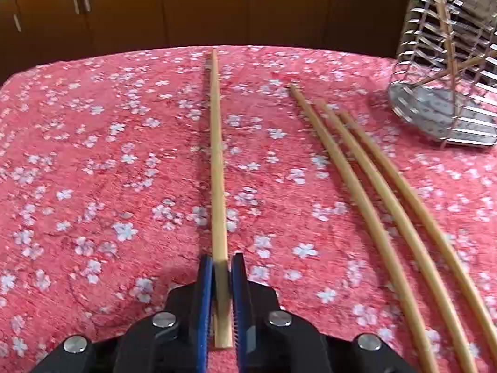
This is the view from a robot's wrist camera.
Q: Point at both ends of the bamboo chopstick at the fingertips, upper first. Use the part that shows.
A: (213,49) and (224,348)
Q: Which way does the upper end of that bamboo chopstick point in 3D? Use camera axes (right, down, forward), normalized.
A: x=-0.09, y=-0.77, z=0.63
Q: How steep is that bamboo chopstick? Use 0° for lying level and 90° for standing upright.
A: 0 degrees
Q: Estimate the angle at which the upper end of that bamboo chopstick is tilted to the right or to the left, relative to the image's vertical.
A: 2 degrees to the left
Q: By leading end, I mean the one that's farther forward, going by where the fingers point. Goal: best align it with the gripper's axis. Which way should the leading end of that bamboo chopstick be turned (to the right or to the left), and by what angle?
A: turn it 2 degrees to the right
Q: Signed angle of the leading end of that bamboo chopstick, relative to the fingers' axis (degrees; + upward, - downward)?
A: 36
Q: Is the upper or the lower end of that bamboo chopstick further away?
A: the upper end
